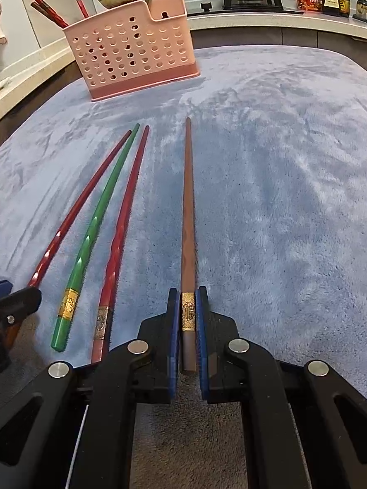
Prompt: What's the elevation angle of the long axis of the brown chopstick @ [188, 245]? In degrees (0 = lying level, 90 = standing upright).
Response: 5 deg

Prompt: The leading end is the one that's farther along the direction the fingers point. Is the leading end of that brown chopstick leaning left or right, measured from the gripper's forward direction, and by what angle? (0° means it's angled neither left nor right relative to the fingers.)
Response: 0 deg

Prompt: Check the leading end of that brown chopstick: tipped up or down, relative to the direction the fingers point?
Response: Up

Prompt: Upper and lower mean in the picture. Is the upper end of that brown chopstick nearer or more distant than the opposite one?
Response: More distant

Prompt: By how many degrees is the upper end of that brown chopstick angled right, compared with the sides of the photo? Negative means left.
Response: 0

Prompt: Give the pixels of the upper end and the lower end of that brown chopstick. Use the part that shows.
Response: [188, 117] and [189, 373]

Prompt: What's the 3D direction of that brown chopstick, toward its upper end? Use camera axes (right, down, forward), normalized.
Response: (0.01, -0.77, 0.63)

